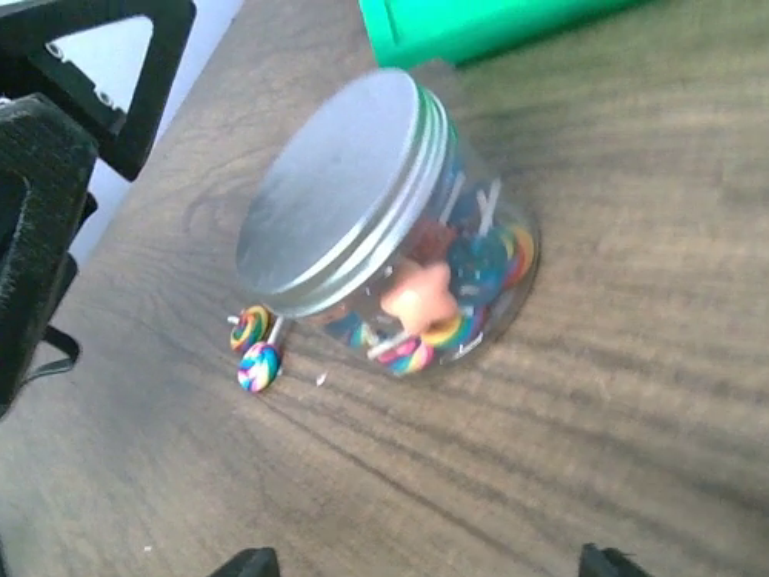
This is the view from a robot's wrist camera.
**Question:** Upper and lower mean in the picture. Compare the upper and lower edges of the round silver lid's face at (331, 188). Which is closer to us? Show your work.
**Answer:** Normal (right, down, forward): (-0.66, -0.48, -0.57)
Result: lower

